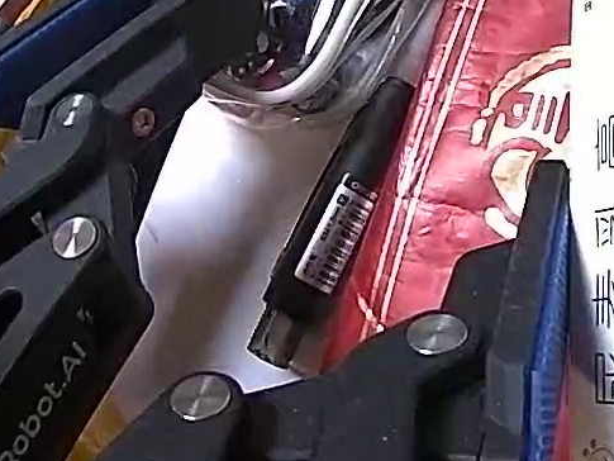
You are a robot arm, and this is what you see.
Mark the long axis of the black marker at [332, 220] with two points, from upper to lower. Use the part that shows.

[402, 79] and [267, 362]

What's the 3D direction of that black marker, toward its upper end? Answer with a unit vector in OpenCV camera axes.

(0.45, -0.89, -0.04)

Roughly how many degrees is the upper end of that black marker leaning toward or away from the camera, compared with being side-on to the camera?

1° toward the camera

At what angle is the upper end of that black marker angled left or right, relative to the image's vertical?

25° right

